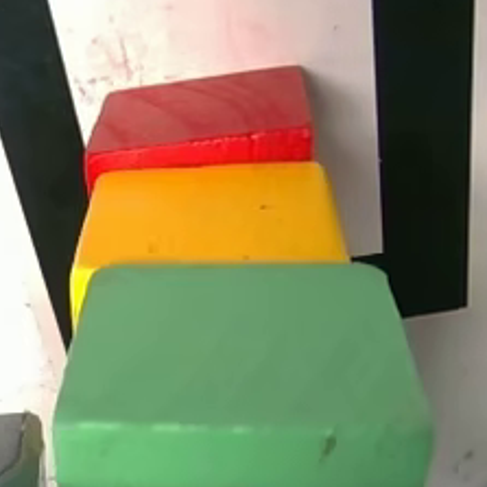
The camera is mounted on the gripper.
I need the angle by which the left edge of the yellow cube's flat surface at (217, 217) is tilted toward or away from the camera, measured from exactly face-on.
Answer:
away by 3 degrees
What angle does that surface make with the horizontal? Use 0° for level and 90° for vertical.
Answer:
87 degrees
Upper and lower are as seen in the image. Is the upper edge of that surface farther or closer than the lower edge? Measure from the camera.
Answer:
farther
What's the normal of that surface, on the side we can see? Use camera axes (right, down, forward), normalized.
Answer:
x=-0.01, y=-0.89, z=-0.45
